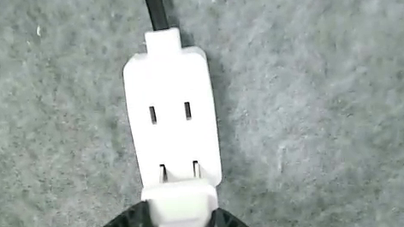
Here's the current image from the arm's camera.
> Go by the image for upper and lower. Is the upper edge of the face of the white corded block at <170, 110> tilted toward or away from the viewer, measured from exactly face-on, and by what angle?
4° toward the viewer
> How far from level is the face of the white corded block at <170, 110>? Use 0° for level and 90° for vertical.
15°
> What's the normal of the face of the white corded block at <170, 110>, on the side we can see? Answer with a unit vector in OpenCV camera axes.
[0.02, 0.08, -1.00]
